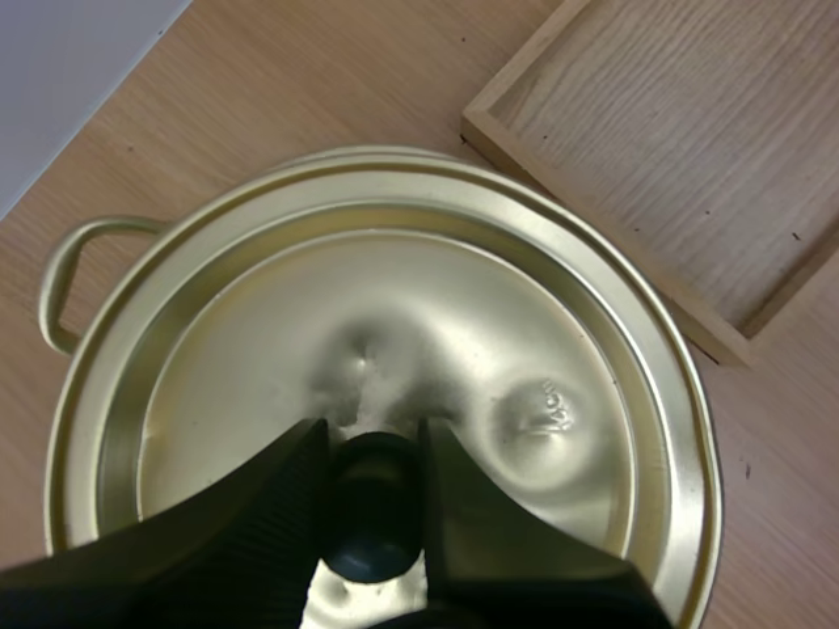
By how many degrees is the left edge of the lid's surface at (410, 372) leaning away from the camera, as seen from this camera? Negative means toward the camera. 4
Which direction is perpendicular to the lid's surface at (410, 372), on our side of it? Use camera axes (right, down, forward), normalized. x=-0.06, y=0.02, z=-1.00
